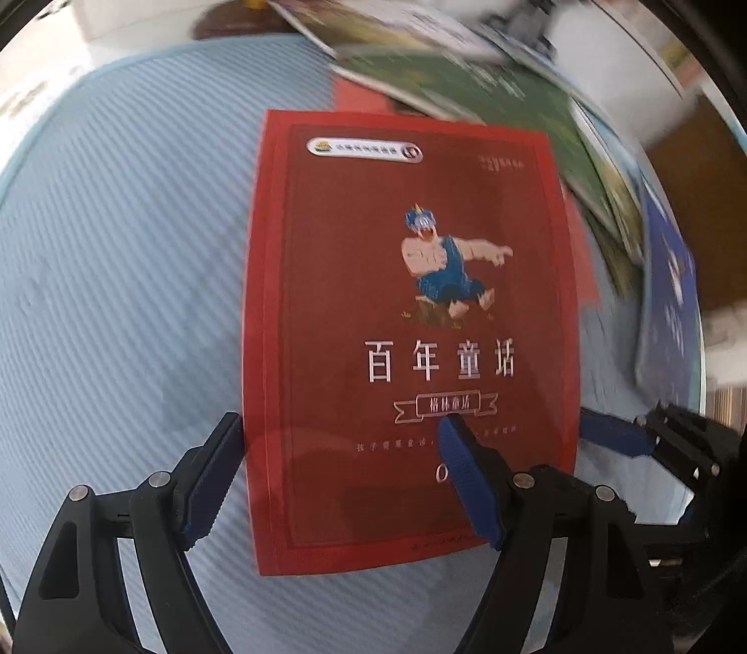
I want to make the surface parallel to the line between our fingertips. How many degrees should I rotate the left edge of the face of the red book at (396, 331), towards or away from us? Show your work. Normal (right, down, forward): (0.16, -0.16, -0.97)
Line between the fingertips: (0.99, 0.01, 0.12)
Result: turn it 2 deg away from us
